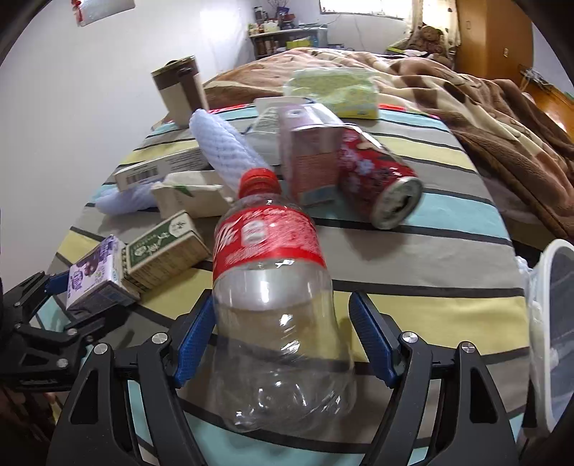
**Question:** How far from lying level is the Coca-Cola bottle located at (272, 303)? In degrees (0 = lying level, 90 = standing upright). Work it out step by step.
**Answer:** Ends: lower (289, 434); upper (259, 168)
Axis, upper to lower (right, down, forward): x=0.13, y=0.89, z=-0.44
Up: x=-0.13, y=-0.61, z=-0.78
Result: 12 degrees

